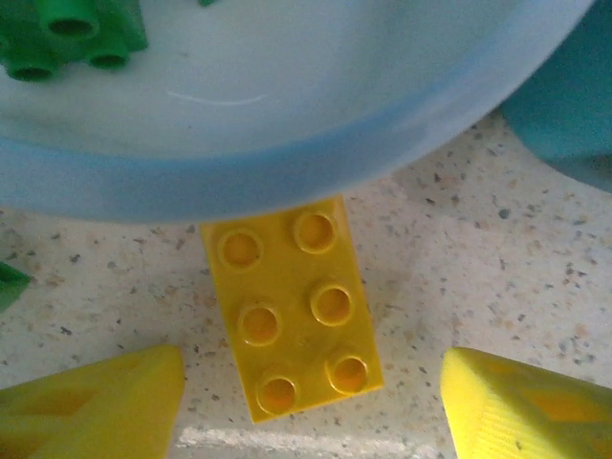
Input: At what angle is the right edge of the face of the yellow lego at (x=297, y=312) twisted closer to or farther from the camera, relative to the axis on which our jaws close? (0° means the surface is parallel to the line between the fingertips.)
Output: 5 degrees farther.
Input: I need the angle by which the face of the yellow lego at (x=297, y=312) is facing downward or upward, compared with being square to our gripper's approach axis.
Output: 24 degrees up.
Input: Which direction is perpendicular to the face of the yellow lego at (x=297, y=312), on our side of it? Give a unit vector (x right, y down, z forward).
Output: (0.07, 0.06, -1.00)
